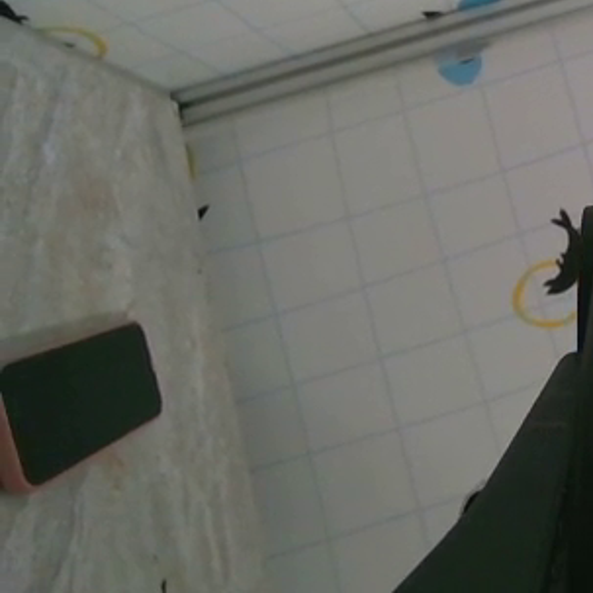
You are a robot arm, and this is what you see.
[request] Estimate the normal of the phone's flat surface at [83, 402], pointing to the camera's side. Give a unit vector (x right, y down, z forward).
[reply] [0.90, -0.27, -0.34]
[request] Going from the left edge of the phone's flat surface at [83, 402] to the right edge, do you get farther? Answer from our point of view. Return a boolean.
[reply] true
